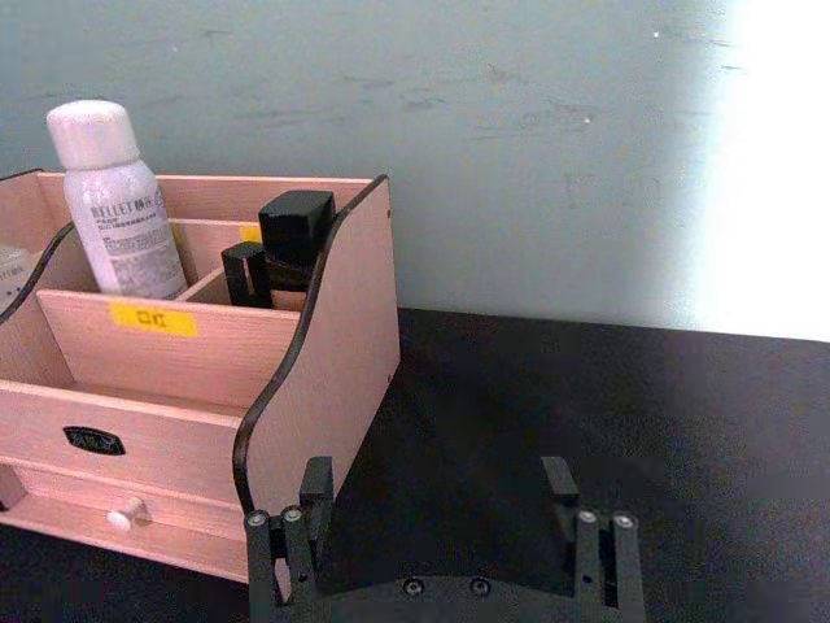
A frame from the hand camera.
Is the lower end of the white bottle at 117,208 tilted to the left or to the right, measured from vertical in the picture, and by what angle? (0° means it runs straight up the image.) To the right by 20 degrees
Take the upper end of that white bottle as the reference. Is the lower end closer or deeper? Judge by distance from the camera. Deeper
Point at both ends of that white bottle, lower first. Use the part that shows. 152,304 and 79,100
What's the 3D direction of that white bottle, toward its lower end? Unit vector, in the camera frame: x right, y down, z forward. (0.11, 0.90, 0.42)
